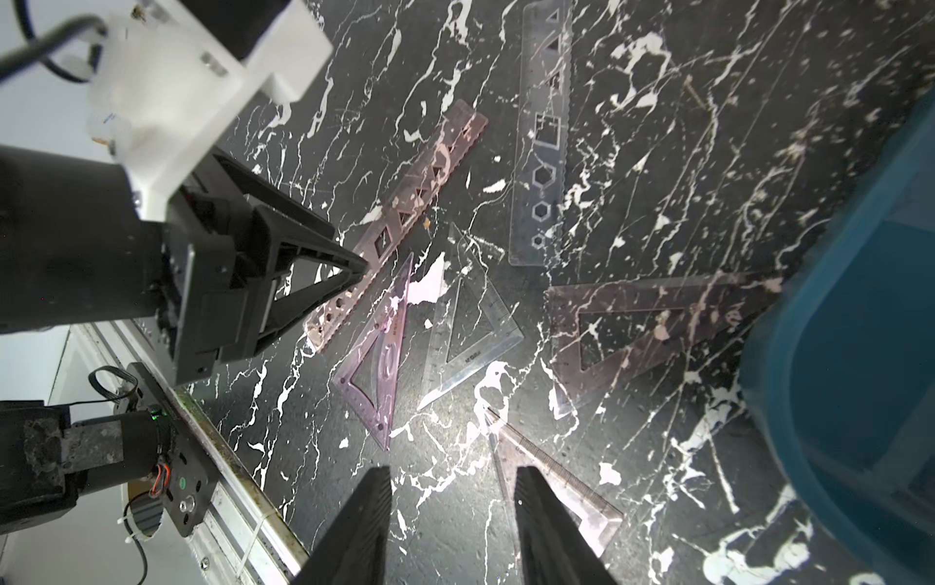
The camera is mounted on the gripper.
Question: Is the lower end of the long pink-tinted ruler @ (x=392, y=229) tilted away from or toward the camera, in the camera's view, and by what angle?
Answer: Away from the camera by 11°

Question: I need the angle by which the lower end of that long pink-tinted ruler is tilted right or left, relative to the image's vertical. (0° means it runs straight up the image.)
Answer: Left by 33°

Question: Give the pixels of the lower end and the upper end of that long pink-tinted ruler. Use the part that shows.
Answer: (x=314, y=349) and (x=472, y=104)

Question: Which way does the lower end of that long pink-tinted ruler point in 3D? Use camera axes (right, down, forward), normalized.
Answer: [-0.61, 0.77, 0.17]

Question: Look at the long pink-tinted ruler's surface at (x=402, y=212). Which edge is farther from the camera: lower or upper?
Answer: The upper edge

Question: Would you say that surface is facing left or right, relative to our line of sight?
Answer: Left

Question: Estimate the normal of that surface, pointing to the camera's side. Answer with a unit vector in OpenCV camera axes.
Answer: [-0.39, -0.11, -0.91]

